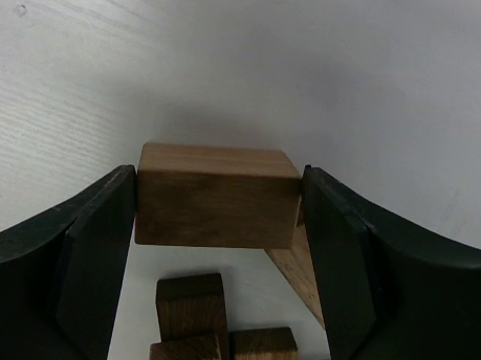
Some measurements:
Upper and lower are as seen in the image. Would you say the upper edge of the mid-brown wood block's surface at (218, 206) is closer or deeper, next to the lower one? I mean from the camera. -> Closer
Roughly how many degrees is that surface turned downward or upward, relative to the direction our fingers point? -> Upward by 34 deg
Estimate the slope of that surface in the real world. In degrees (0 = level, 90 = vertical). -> 1 deg
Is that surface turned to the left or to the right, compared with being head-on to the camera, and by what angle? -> To the right by 6 deg
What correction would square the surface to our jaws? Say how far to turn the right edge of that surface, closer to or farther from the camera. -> Turn it closer to the camera by 6 deg
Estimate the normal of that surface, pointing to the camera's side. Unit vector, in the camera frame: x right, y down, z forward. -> x=0.14, y=0.40, z=-0.91
